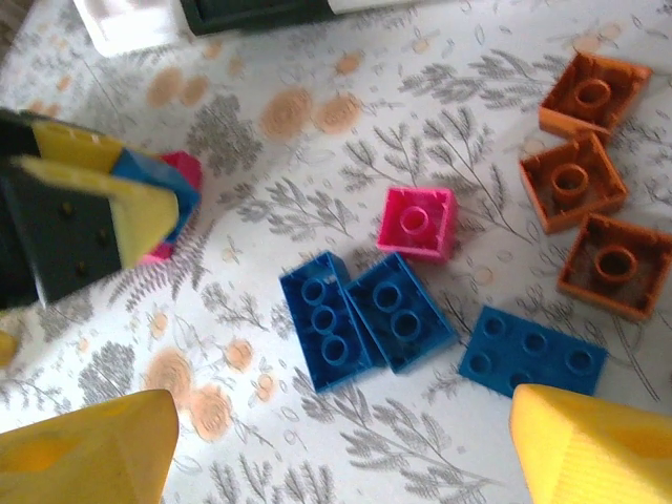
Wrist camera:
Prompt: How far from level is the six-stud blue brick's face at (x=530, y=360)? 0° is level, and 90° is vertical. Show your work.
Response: Normal (right, down, forward): [-0.49, -0.28, -0.83]
Up: [-0.44, -0.28, -0.86]
Result: 4 degrees

